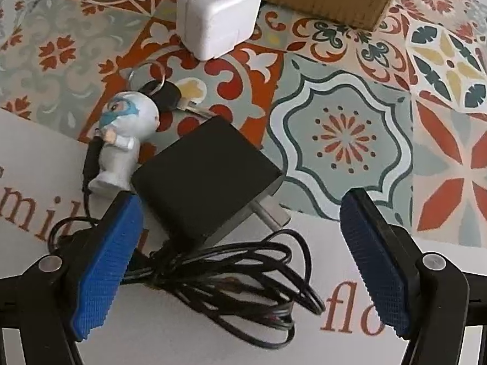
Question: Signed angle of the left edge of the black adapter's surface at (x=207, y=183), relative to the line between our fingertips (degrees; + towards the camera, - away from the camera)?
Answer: 5

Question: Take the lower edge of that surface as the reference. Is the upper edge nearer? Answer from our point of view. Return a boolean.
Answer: false

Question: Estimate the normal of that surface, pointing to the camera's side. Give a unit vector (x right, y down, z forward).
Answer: x=0.11, y=-0.41, z=-0.91

